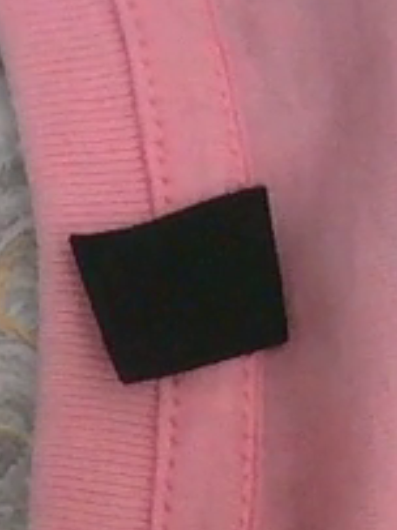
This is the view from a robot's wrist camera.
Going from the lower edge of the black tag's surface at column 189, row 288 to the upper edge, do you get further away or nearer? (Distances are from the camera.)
further away
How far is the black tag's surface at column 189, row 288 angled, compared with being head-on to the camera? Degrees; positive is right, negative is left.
12
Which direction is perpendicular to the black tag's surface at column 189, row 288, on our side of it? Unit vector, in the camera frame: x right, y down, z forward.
x=0.22, y=-0.27, z=-0.94
